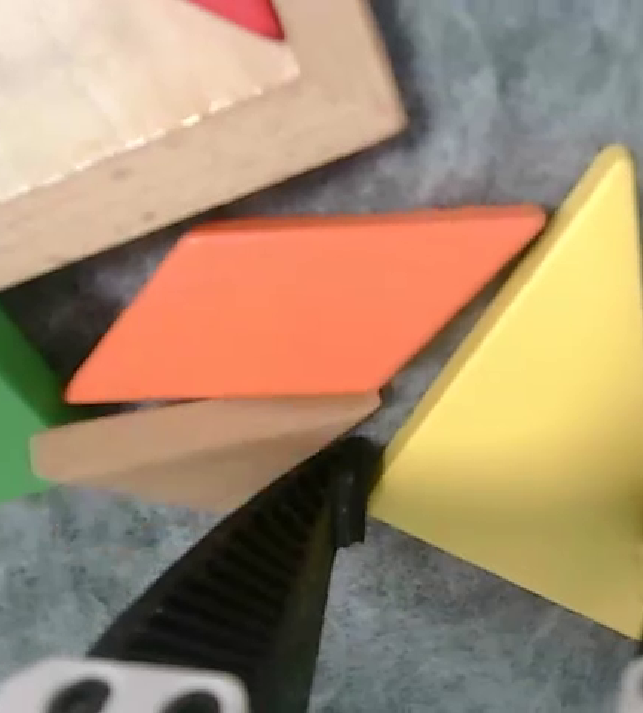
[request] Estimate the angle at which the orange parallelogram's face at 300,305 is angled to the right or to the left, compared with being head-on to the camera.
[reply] 6° left
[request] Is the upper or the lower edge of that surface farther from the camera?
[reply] Lower
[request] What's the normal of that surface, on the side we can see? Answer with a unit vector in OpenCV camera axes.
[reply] [-0.07, 0.50, -0.87]
